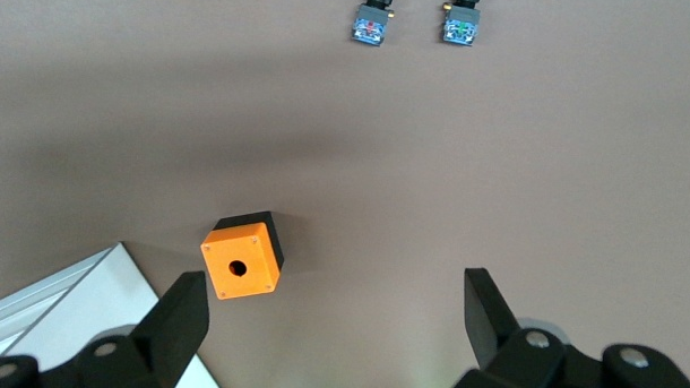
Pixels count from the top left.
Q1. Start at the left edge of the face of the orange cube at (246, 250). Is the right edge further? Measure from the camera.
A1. no

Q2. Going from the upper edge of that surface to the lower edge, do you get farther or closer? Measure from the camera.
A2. farther

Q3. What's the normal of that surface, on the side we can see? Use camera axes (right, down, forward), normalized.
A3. [-0.07, 0.42, -0.91]

